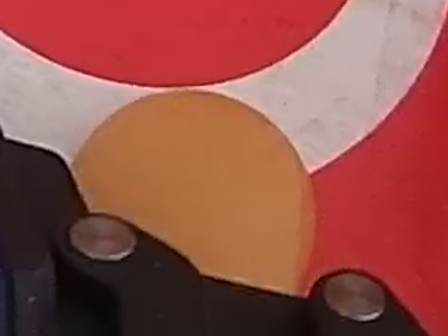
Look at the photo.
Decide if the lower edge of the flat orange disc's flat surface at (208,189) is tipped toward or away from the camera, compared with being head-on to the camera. toward
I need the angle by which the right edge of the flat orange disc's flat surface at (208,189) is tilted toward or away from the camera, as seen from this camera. 18 degrees away
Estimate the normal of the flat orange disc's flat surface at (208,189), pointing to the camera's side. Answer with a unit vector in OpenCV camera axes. (0.32, -0.25, -0.91)
